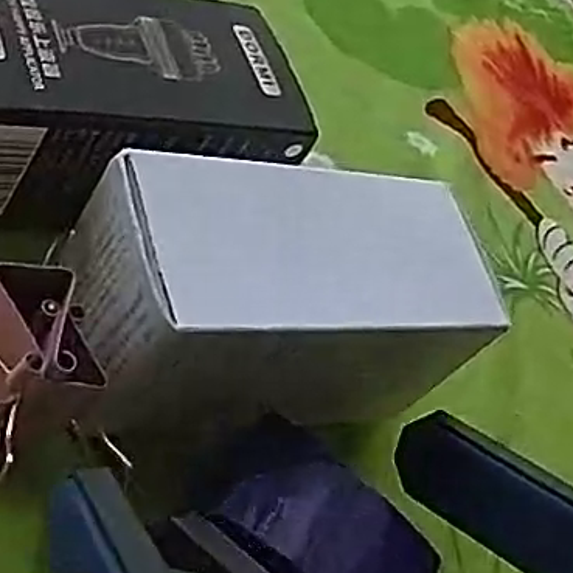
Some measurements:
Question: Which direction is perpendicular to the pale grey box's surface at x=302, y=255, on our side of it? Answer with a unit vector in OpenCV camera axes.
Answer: (0.52, -0.50, -0.69)

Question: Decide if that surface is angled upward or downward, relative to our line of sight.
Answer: Up

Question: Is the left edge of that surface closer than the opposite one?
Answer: Yes

